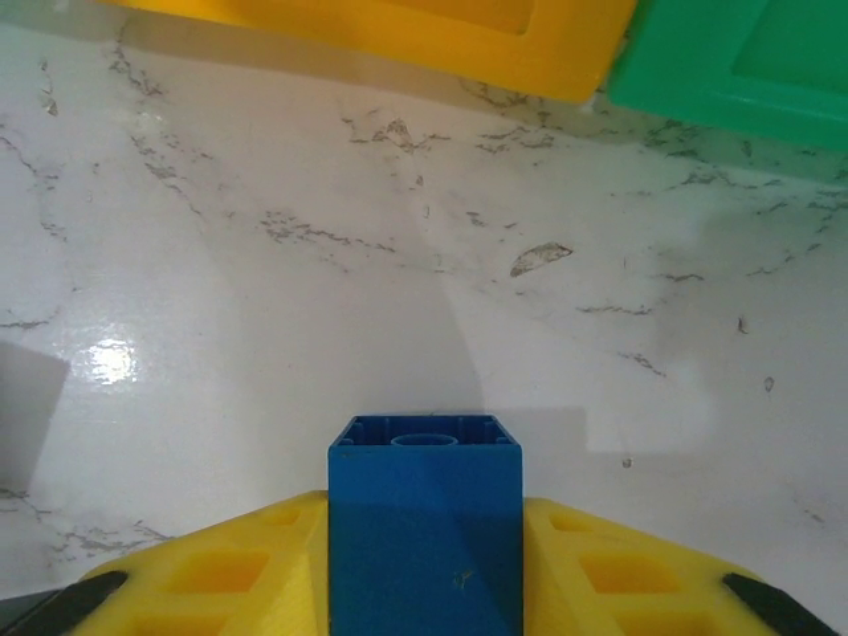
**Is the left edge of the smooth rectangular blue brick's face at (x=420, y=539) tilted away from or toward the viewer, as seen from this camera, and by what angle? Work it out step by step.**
Normal (right, down, forward): [0.00, -0.08, -1.00]
Result: 0°

